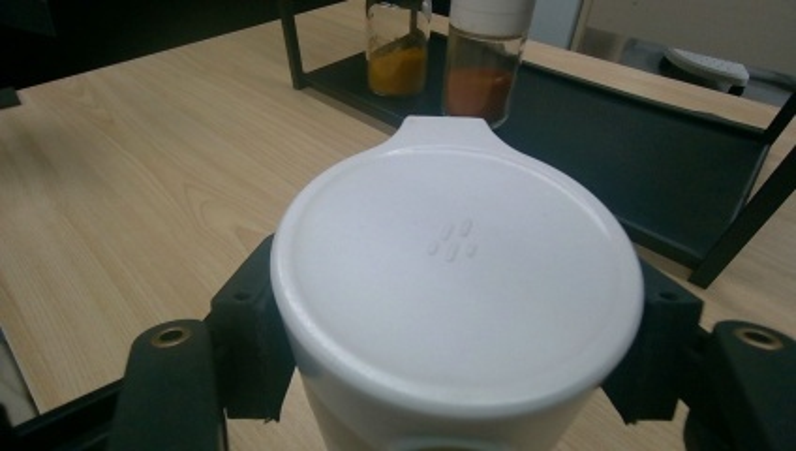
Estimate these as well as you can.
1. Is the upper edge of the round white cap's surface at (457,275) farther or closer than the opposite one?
Farther.
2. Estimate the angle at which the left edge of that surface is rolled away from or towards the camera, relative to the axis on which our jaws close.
Away from the camera by 1 deg.
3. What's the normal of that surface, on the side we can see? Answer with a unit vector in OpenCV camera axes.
x=0.00, y=-0.70, z=-0.71
